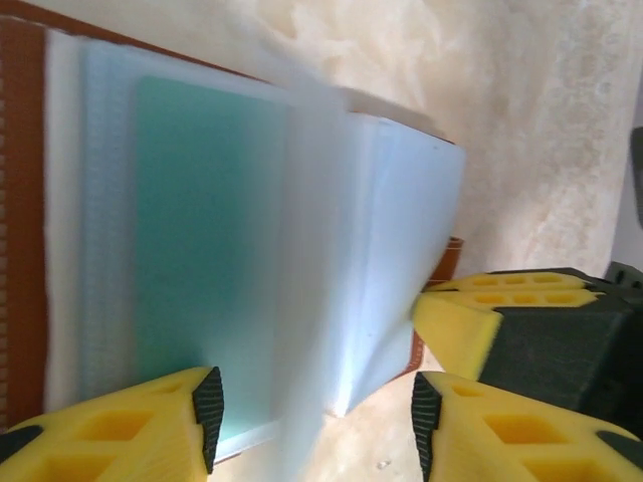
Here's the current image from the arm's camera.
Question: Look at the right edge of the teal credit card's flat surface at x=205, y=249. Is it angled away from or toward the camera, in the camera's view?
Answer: Away from the camera.

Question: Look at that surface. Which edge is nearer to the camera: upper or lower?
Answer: The upper edge.

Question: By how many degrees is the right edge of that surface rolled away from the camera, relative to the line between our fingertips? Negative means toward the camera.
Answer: 41

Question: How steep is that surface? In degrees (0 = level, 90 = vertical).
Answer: 3°.

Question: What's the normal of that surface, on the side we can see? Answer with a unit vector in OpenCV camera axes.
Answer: [0.66, 0.13, -0.74]

